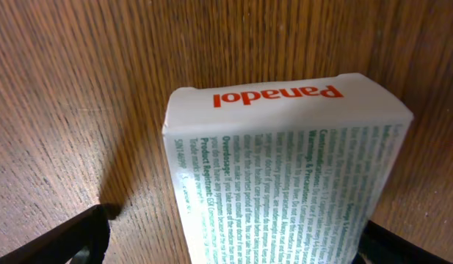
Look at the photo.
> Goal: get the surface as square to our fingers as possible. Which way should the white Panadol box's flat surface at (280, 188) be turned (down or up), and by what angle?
turn it 2 degrees up
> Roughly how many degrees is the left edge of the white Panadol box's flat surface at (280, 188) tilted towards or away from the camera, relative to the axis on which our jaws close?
0 degrees
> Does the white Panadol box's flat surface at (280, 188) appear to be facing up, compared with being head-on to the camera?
no
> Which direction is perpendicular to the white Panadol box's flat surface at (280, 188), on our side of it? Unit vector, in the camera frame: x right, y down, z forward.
x=0.03, y=0.48, z=-0.88
